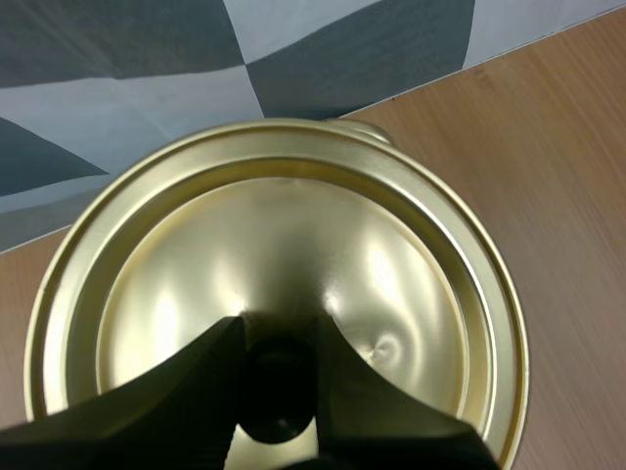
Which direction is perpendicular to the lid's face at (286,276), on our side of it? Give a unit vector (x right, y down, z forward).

[-0.01, -0.08, -1.00]

